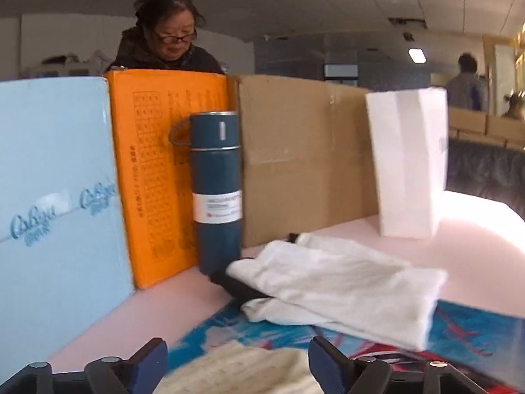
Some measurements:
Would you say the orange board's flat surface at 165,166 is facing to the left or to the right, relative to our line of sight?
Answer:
Right.
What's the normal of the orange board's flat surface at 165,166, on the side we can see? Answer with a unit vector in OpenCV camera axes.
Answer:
x=0.81, y=0.10, z=-0.58
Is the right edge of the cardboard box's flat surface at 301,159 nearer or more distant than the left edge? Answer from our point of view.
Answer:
More distant.
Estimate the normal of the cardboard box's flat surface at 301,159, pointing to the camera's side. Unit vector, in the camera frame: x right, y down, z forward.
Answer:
x=0.58, y=0.17, z=-0.79
